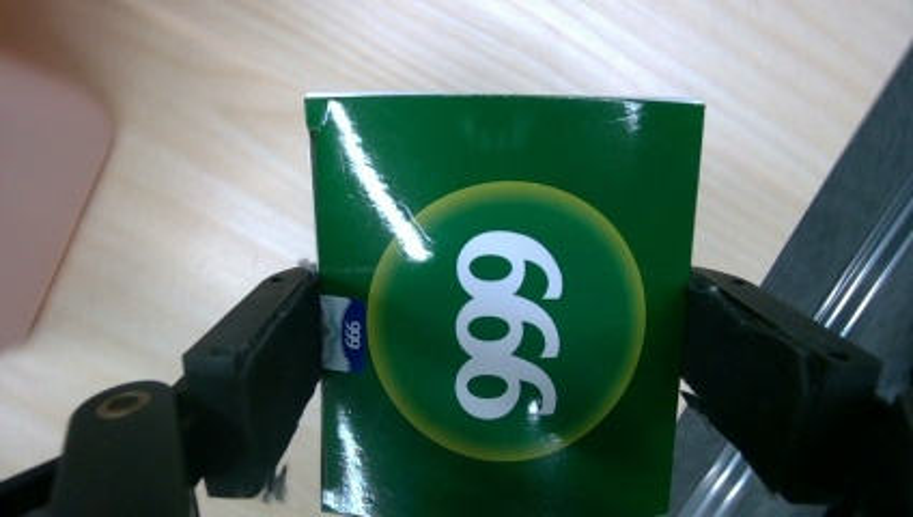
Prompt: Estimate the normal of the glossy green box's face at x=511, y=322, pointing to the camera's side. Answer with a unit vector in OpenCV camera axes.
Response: [-0.02, 0.14, -0.99]

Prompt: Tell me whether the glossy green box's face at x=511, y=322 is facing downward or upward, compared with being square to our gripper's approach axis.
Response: Upward.

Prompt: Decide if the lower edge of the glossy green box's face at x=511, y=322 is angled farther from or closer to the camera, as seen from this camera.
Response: Farther from the camera.

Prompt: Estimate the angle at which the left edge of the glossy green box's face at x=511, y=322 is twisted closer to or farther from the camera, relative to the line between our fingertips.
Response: Farther from the camera by 2 deg.

